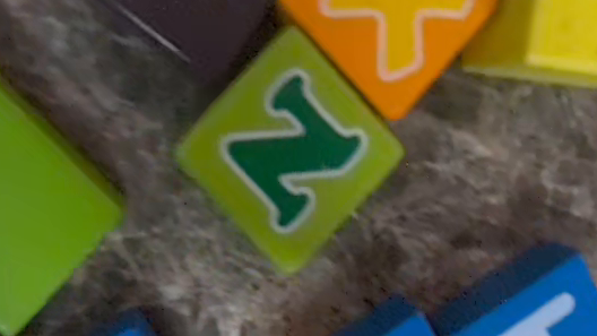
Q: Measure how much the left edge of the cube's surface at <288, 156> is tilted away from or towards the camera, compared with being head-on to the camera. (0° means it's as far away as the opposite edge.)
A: Towards by 9 deg
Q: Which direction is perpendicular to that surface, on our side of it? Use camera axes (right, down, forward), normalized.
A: [0.17, 0.07, -0.98]
